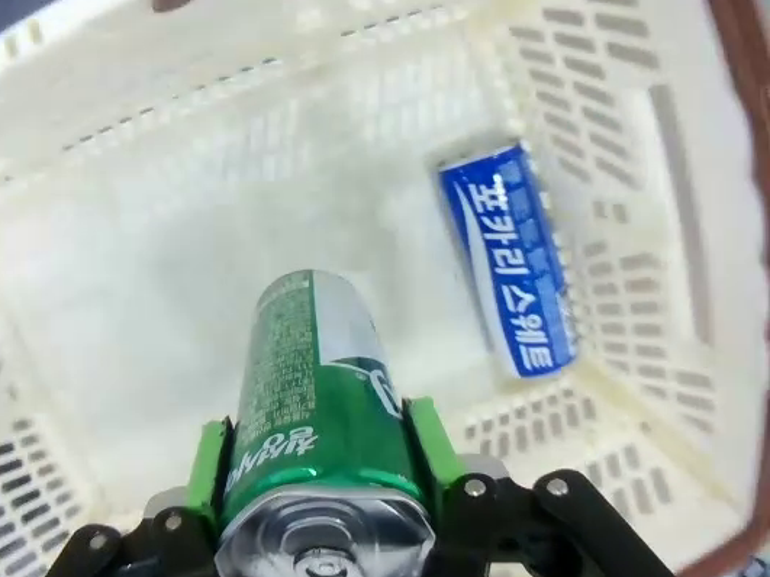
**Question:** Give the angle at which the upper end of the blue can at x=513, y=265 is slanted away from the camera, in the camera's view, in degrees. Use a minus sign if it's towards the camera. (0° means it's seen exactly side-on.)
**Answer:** -15

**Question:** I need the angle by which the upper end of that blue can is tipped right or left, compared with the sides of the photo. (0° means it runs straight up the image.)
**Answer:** 16° left

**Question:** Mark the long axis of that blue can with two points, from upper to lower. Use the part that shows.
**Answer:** x=477, y=154 and x=543, y=378

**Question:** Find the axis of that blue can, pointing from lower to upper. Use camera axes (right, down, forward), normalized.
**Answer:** x=-0.33, y=-0.92, z=-0.21

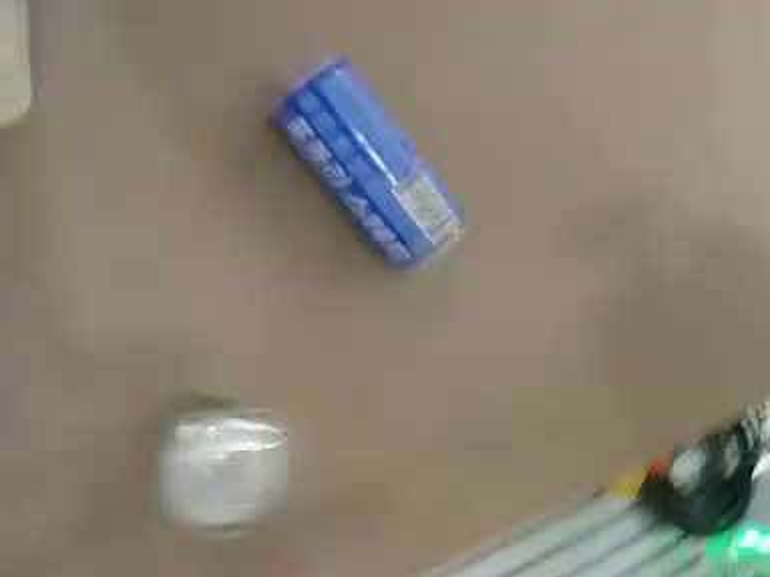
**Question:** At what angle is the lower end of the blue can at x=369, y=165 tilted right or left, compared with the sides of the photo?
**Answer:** 39° right

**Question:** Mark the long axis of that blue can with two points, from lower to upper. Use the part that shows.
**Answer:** x=439, y=252 and x=299, y=79

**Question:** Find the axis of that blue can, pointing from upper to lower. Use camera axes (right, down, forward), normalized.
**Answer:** x=0.65, y=0.75, z=0.14

